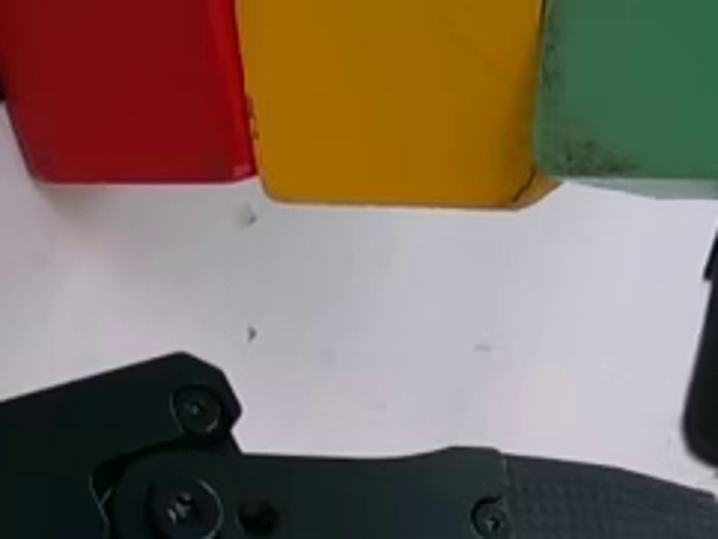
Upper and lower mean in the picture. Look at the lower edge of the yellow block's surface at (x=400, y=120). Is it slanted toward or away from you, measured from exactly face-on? away
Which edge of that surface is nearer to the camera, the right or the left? right
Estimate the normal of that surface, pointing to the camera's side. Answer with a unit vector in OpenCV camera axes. (-0.35, 0.34, -0.87)
